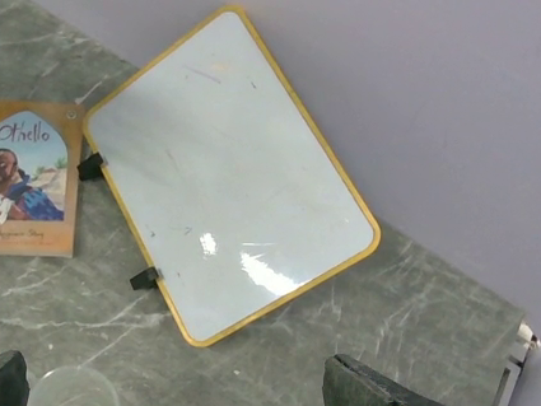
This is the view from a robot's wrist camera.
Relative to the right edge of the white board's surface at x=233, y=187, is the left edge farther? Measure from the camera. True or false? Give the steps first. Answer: Normal (right, down, forward): (-0.23, -0.24, -0.94)
Result: true
